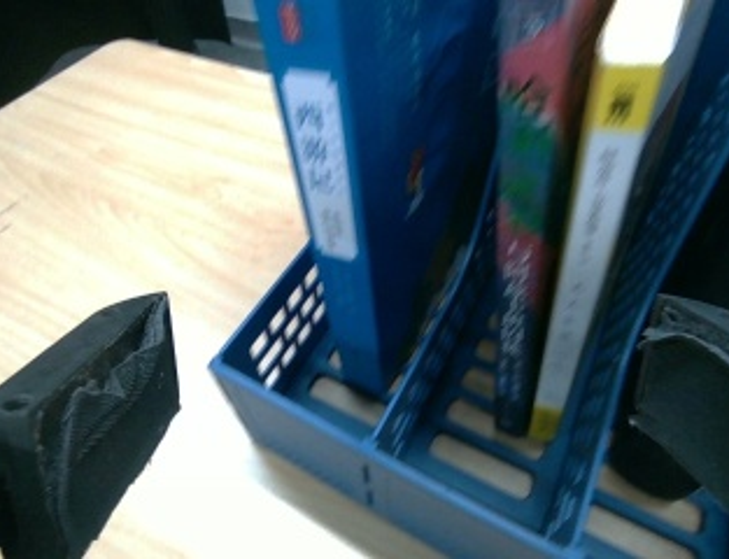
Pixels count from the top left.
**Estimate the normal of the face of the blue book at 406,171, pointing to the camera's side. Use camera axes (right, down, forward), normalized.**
[0.85, 0.35, -0.38]

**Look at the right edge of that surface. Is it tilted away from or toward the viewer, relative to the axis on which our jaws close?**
away from the viewer

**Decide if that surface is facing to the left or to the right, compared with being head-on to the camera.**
to the right

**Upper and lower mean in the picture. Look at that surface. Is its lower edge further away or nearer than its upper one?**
further away

